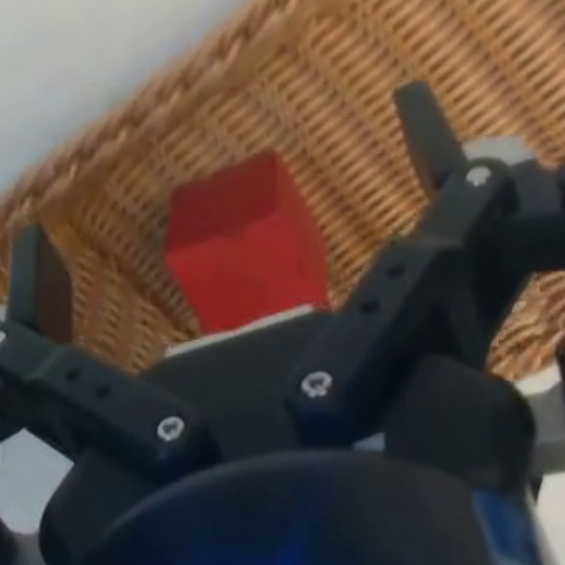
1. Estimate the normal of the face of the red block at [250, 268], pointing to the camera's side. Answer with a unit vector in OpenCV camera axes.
[-0.01, 0.55, -0.84]
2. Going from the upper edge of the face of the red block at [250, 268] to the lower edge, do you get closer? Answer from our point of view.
No.
